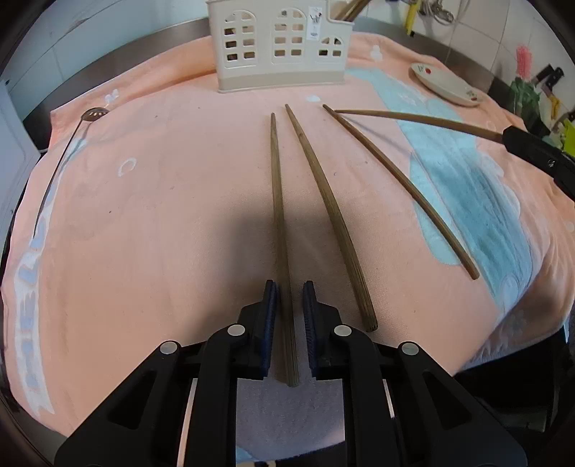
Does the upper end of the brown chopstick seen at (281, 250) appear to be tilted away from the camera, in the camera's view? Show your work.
Ends: upper (272, 113); lower (293, 386)
Axis, lower to upper (right, down, forward): (-0.08, -0.87, 0.49)
Result: yes

